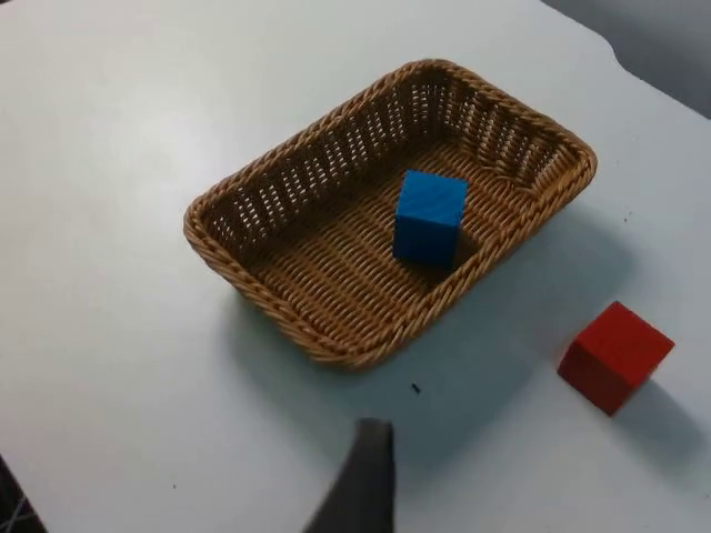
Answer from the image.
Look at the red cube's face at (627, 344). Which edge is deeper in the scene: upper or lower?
The upper edge

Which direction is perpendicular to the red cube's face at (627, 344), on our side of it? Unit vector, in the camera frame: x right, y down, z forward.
[0.02, -0.60, -0.80]

